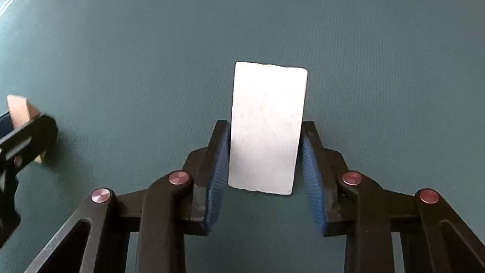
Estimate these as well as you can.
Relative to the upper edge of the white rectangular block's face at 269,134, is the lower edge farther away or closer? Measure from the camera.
Farther away
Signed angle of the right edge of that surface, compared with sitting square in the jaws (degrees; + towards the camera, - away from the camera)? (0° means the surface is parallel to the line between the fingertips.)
5
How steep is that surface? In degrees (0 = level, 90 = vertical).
40 deg
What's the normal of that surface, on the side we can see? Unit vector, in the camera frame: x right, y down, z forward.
(-0.17, 0.32, -0.93)
